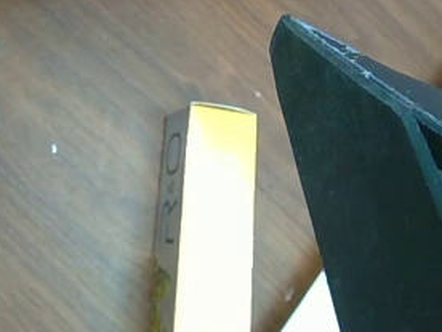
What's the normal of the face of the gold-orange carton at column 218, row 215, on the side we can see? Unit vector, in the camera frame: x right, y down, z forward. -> [0.34, -0.08, -0.94]
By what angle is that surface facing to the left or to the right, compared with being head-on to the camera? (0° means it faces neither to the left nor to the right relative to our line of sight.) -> To the right by 19°.
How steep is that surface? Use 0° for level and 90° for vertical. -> 2°.
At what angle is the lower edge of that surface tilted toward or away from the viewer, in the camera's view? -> Toward the viewer by 1°.
